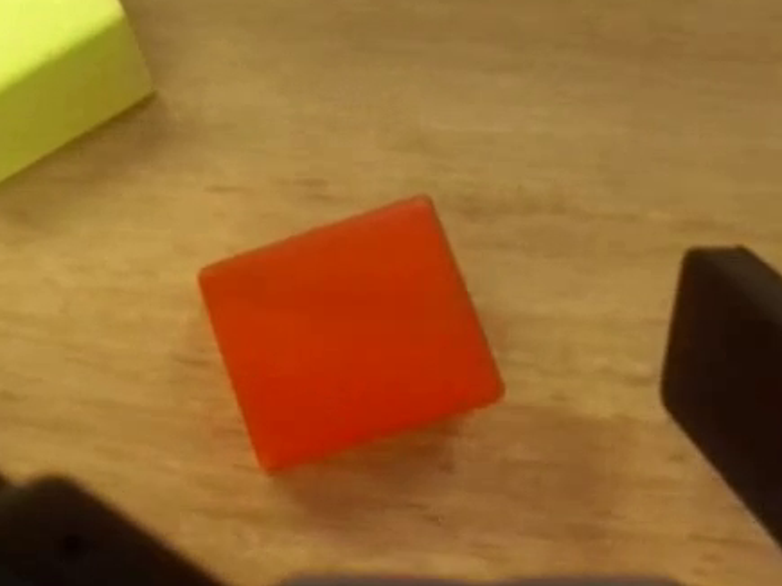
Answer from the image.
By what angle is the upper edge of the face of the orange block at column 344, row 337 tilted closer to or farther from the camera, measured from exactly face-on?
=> Farther by 2°.
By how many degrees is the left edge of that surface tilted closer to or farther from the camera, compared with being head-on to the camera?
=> Closer by 1°.
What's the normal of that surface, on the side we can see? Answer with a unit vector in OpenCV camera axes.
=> [0.06, -0.07, -1.00]
